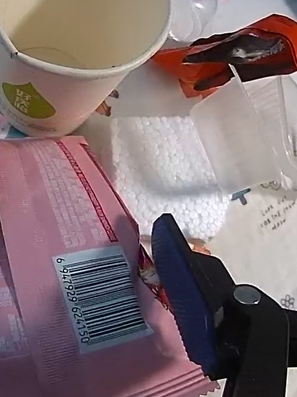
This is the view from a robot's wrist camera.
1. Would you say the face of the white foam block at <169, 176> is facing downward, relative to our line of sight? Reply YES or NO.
NO
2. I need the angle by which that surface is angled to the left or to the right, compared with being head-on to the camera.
26° right.
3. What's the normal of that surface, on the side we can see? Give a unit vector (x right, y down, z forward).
(0.38, -0.19, -0.91)
